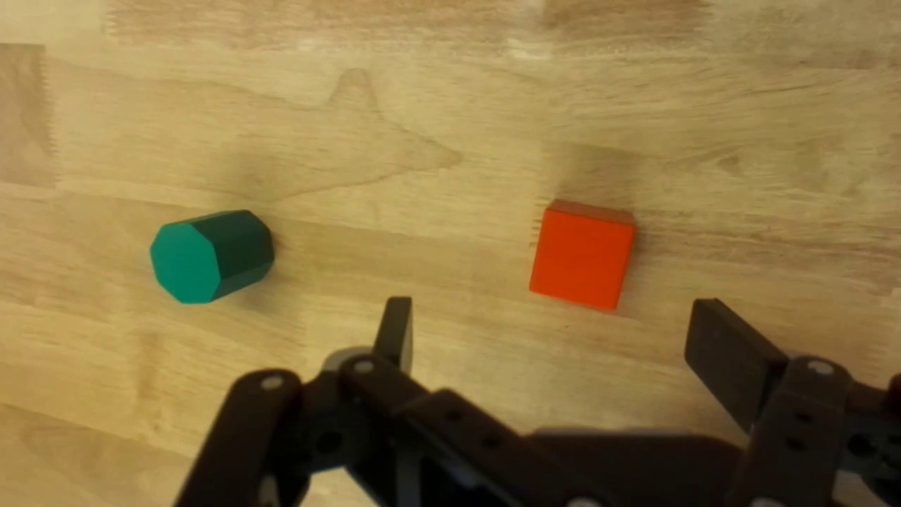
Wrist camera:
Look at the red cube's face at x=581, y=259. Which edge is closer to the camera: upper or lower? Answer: upper
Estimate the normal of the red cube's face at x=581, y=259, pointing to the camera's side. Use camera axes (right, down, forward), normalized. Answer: x=-0.31, y=0.24, z=-0.92
